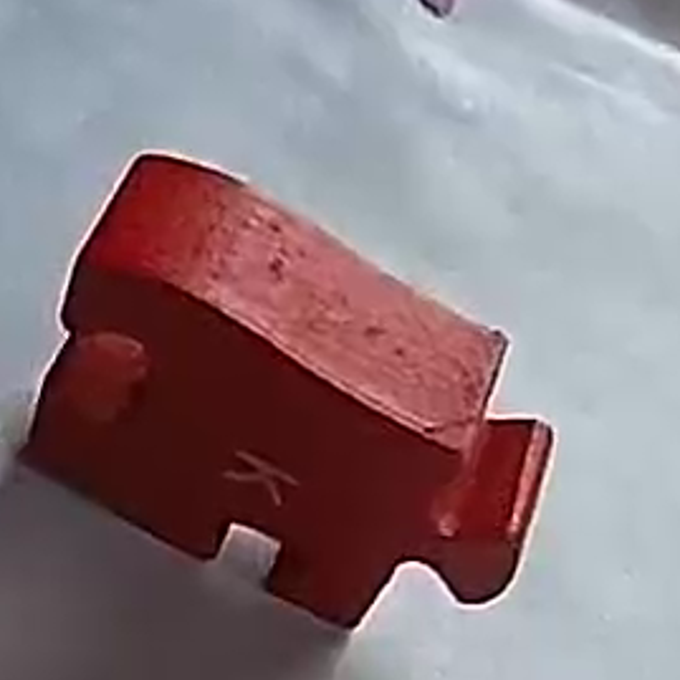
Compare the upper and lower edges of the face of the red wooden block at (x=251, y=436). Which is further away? The lower edge
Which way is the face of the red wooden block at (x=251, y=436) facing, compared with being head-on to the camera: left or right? Left
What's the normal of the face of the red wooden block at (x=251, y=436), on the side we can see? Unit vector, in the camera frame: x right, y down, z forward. (-0.31, 0.63, -0.72)
